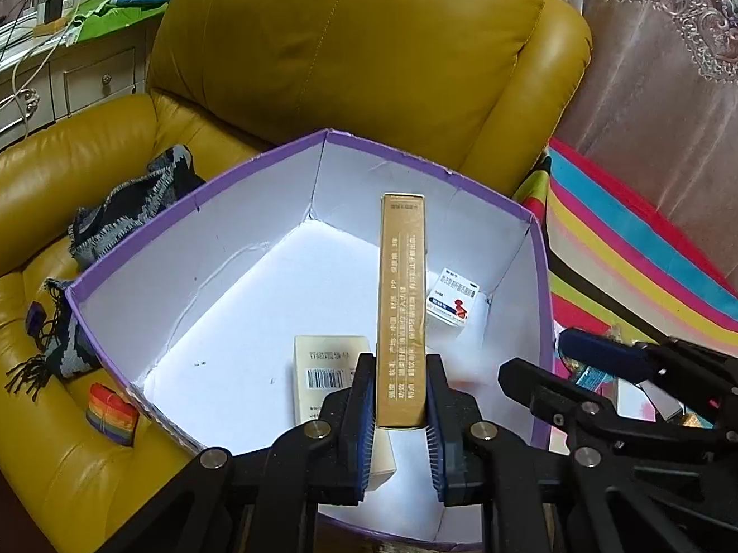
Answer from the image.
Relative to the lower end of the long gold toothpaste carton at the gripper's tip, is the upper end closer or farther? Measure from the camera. Farther.
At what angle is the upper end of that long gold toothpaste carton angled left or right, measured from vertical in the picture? 0 degrees.
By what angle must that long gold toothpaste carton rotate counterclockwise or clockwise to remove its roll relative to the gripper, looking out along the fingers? 0 degrees.
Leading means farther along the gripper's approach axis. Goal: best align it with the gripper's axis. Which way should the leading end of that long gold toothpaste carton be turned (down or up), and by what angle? Turn it down by 57 degrees.
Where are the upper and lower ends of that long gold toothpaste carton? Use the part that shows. [402, 193] and [402, 429]
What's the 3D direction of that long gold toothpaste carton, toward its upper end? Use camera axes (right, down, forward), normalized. x=0.03, y=-0.96, z=0.29
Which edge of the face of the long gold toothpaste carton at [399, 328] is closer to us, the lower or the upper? Lower.
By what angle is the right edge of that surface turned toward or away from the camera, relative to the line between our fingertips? 0 degrees.
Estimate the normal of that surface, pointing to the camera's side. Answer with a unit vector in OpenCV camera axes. x=-0.06, y=-0.29, z=-0.96
